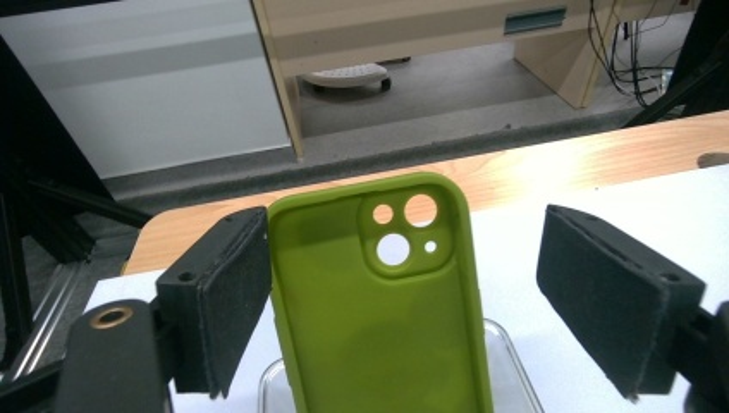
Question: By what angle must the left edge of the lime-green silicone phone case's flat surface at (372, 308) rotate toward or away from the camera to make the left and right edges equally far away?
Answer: turn it 5° away from the camera

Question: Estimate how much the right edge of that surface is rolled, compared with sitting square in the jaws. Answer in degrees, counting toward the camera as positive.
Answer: -4

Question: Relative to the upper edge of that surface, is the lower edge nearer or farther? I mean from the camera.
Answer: farther

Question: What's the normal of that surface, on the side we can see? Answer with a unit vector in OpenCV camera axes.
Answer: [0.06, 0.14, -0.99]

